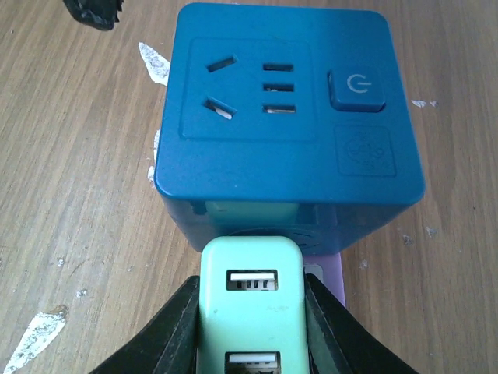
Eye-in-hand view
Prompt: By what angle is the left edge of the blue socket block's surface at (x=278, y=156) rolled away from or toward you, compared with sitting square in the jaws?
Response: 3° toward

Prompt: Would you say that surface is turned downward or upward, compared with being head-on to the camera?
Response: Up

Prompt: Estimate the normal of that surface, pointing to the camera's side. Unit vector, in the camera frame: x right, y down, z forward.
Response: (0.04, -0.39, -0.92)

